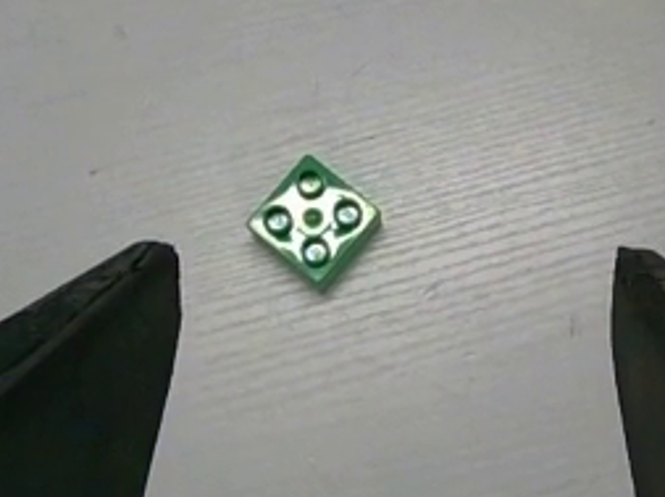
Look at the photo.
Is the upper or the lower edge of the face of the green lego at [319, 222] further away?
Upper
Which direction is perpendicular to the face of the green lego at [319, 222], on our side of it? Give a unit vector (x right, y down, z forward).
(-0.03, -0.14, -0.99)
